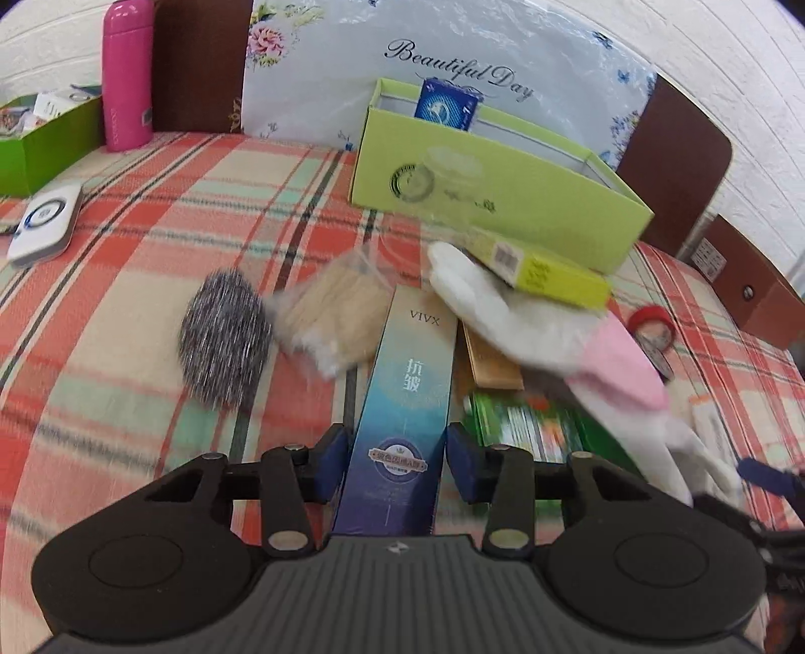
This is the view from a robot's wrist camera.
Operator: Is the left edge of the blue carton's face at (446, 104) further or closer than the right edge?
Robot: Further
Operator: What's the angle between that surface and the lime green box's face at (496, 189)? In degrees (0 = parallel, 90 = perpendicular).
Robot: 31°
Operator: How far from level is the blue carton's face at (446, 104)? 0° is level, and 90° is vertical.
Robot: 88°
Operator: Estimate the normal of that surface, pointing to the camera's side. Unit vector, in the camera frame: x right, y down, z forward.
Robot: [-0.48, 0.53, -0.71]
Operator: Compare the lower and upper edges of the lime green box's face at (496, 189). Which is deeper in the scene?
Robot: Lower
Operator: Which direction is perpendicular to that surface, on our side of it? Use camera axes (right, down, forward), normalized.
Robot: [0.00, 0.76, -0.65]
